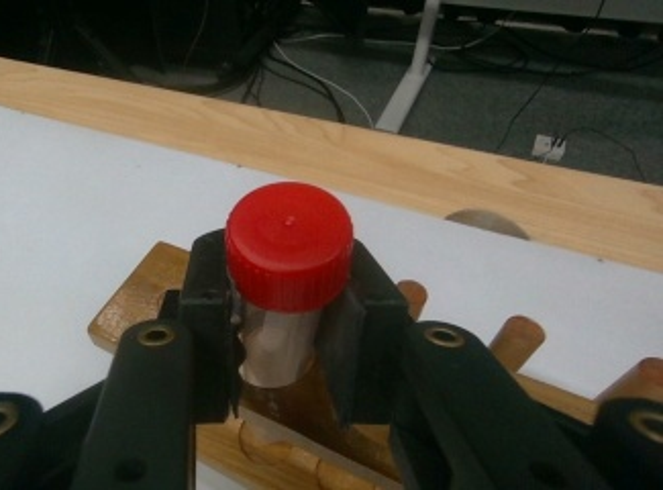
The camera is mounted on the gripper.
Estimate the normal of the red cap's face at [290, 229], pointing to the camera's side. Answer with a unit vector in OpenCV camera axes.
[0.08, -0.63, -0.77]

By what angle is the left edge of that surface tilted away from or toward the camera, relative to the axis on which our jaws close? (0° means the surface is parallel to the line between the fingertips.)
Away from the camera by 6 degrees

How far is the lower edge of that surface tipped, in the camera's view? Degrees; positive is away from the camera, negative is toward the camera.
-41

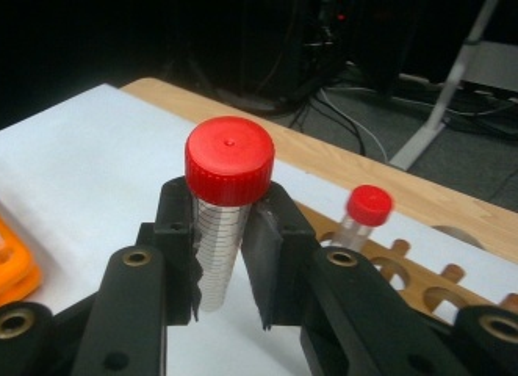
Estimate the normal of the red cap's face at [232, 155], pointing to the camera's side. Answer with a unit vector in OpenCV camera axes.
[0.17, -0.62, -0.76]

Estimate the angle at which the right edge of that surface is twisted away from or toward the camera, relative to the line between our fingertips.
0 degrees

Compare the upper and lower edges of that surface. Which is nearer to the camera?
The lower edge

